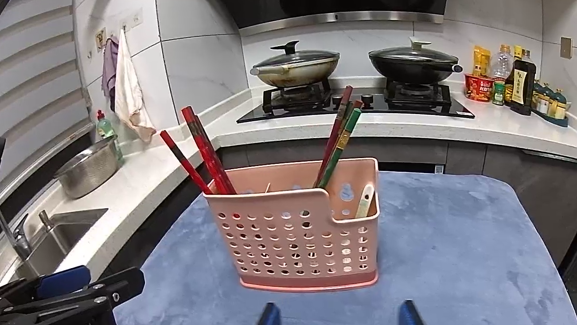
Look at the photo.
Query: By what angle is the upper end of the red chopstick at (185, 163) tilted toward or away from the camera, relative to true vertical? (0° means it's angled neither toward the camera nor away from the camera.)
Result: 12° away from the camera.
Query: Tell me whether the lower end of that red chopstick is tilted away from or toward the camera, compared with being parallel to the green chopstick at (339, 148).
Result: Toward the camera.
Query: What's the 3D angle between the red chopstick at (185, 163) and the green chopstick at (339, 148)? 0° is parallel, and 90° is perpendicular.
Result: 48°.
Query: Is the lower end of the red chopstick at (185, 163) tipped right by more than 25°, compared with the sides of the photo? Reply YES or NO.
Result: YES
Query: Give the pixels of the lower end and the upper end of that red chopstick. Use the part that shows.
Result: (210, 195) and (161, 131)
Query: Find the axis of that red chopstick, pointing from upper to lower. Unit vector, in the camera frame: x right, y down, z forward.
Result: [0.51, 0.80, 0.31]
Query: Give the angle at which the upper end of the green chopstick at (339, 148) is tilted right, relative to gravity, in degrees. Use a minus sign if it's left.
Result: 28
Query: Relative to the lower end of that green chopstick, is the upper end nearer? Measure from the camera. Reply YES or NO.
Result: YES
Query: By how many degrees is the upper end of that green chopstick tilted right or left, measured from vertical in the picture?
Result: 25° right.
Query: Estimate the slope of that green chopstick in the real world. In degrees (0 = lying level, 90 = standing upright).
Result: 62°.
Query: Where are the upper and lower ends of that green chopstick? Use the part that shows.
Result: (358, 108) and (321, 188)
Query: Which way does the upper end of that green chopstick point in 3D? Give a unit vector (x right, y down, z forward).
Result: [0.30, -0.85, -0.43]
